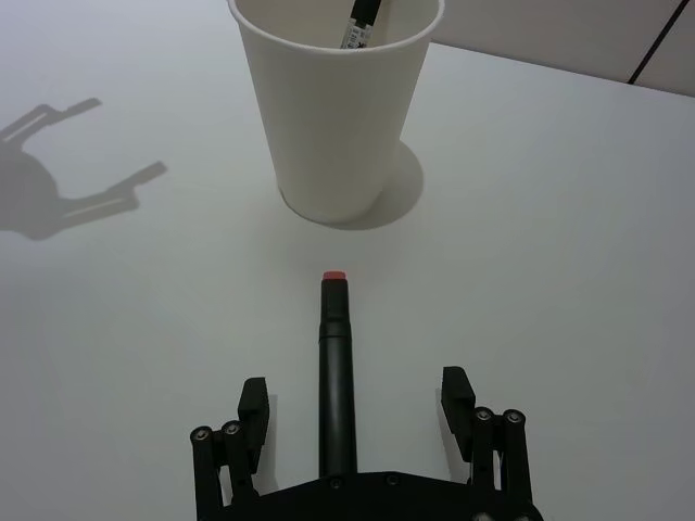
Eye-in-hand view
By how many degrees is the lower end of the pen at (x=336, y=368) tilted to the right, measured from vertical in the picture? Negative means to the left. 1
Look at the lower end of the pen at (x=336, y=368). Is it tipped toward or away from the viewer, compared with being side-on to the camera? Toward.
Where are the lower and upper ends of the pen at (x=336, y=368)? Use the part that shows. (x=337, y=475) and (x=334, y=271)
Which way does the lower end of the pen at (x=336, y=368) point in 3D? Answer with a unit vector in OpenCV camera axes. [0.03, 0.84, -0.54]
